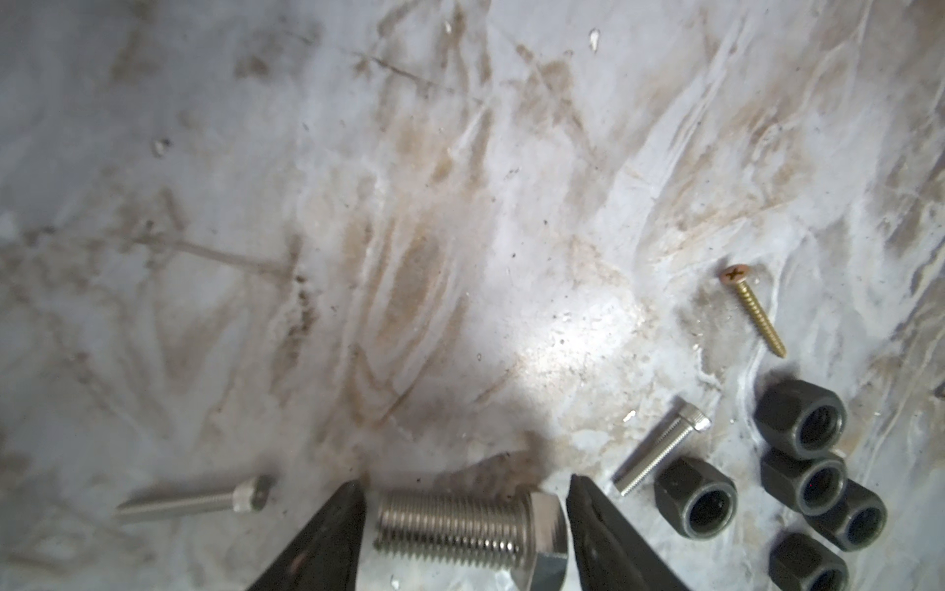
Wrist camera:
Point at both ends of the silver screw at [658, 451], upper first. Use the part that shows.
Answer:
[699, 409] and [619, 492]
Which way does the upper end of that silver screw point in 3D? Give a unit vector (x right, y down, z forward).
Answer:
x=0.65, y=-0.75, z=-0.09
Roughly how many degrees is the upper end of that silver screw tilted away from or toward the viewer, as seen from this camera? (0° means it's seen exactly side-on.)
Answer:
toward by 3 degrees
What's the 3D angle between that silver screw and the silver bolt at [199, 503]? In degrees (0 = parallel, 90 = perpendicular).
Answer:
42 degrees
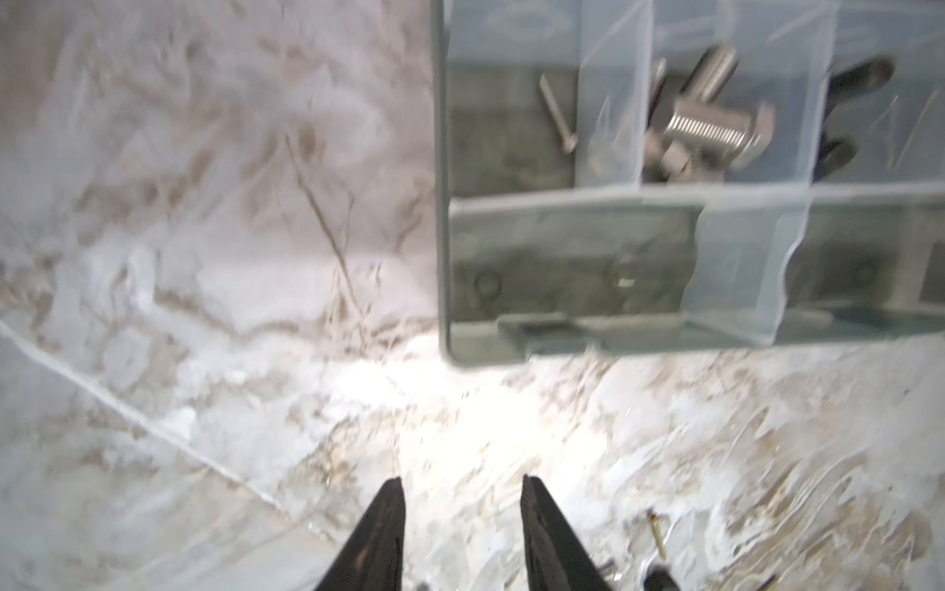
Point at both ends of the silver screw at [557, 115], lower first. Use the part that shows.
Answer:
[573, 151] and [539, 76]
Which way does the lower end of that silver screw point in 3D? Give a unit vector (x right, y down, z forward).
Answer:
x=0.46, y=0.89, z=0.02
